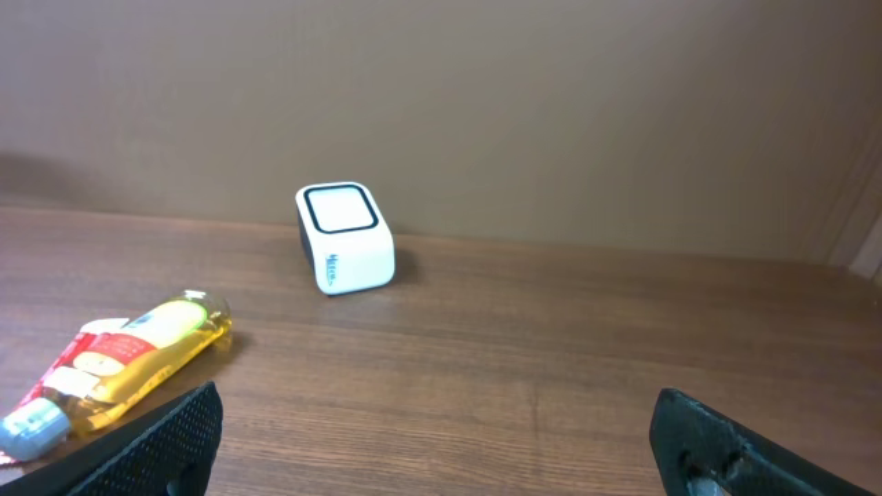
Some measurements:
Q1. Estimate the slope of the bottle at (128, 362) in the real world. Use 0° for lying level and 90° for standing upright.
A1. 3°

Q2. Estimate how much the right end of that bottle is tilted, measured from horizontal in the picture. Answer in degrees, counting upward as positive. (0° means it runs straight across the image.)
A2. 34

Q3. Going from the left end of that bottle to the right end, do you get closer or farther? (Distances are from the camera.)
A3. Farther

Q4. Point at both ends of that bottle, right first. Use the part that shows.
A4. (222, 298) and (1, 449)

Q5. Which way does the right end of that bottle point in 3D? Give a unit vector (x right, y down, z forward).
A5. x=0.37, y=-0.44, z=0.82

